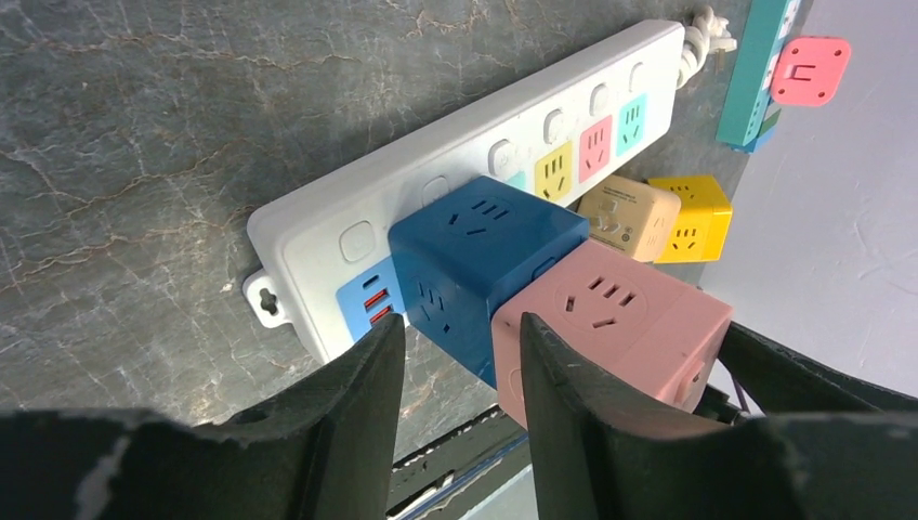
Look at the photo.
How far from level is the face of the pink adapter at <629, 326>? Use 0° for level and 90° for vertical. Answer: 88°
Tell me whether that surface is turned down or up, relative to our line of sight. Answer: up
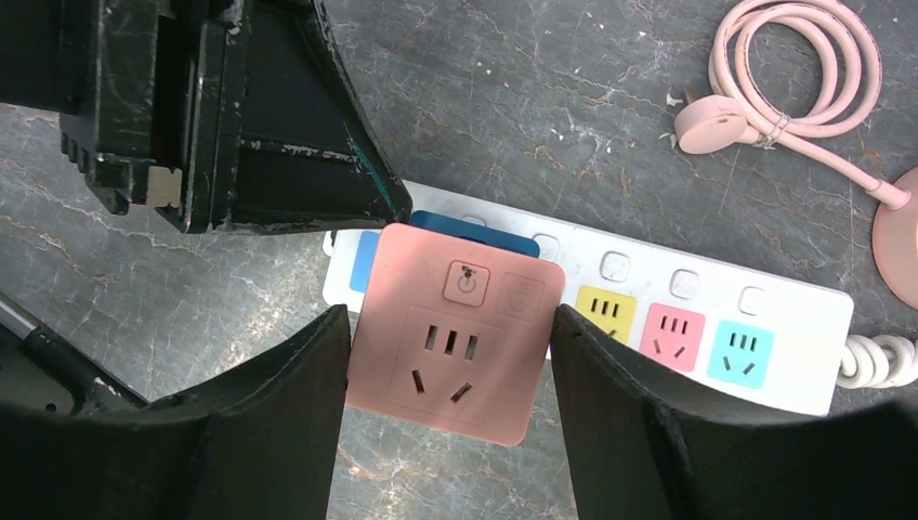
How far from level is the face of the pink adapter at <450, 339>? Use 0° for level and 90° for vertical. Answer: 0°
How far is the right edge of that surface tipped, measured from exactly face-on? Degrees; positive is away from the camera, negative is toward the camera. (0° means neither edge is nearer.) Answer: 1
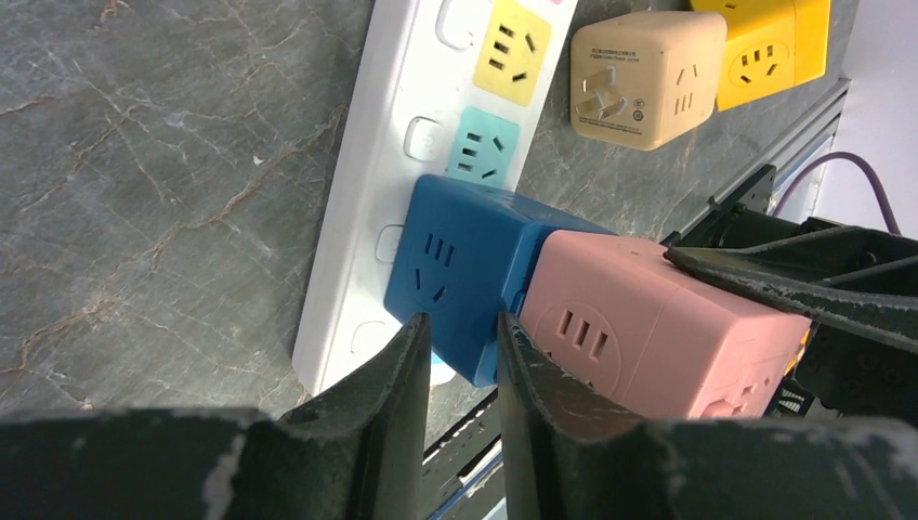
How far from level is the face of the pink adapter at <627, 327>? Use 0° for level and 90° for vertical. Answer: 88°
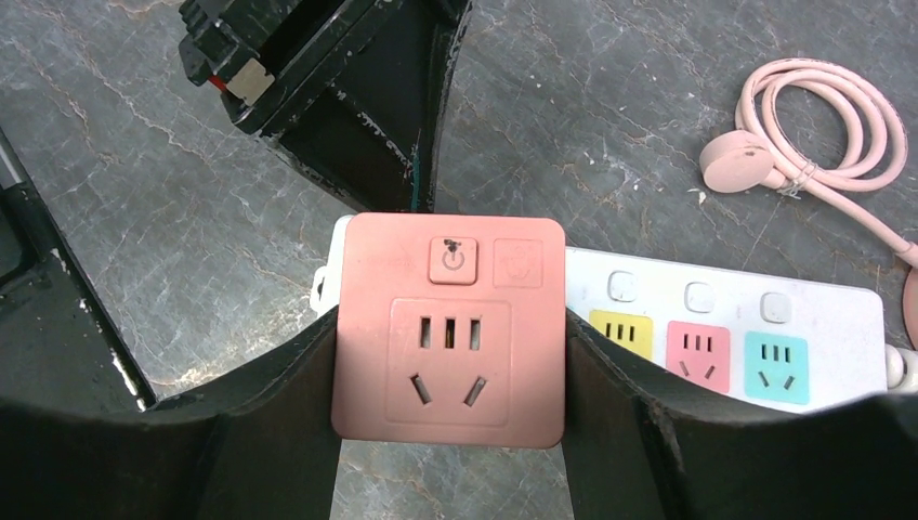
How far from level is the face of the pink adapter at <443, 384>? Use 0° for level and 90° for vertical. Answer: 4°
